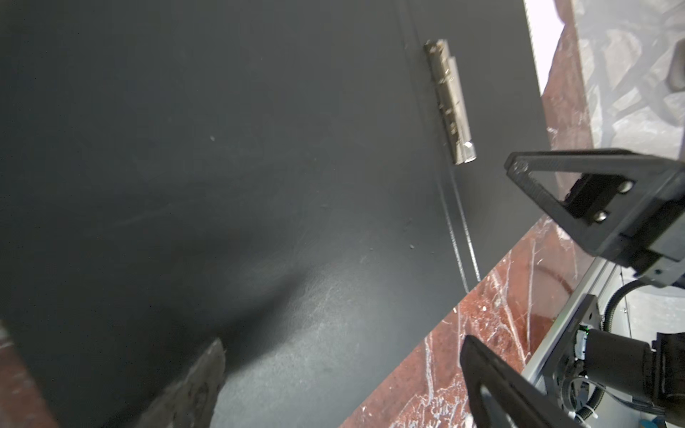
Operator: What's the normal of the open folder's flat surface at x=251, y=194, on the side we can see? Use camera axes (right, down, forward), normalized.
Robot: (0.53, -0.05, -0.85)
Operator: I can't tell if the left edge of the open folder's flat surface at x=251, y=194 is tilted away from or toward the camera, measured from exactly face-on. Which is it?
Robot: toward
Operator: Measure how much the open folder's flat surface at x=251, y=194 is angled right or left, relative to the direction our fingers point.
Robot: right by 35 degrees
